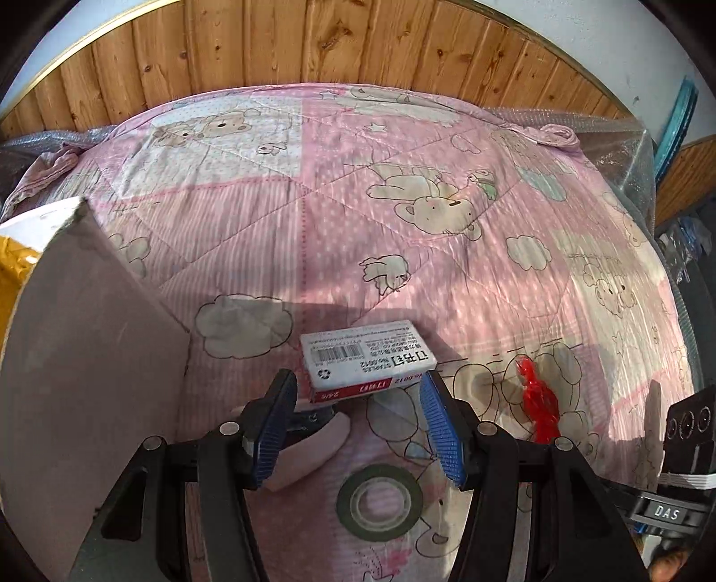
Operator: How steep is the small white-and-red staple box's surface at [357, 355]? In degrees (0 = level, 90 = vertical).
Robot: 23°
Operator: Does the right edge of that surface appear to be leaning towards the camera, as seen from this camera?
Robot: no
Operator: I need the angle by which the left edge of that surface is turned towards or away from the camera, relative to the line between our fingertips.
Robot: towards by 7°
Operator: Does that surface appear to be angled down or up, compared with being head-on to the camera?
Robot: up
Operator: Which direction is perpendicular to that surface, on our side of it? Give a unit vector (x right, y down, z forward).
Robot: (0.13, -0.79, -0.60)
